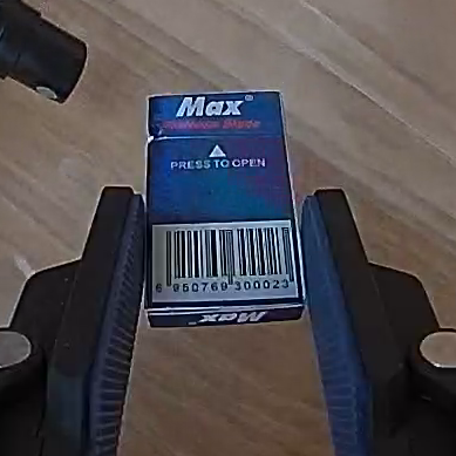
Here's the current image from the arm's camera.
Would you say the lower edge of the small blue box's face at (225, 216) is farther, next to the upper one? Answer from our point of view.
no

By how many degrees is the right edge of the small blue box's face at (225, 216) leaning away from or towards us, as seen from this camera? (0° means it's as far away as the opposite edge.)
away from us by 2°

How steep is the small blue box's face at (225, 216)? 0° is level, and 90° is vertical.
15°

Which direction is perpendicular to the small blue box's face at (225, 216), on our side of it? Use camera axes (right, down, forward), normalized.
[0.04, -0.46, -0.89]

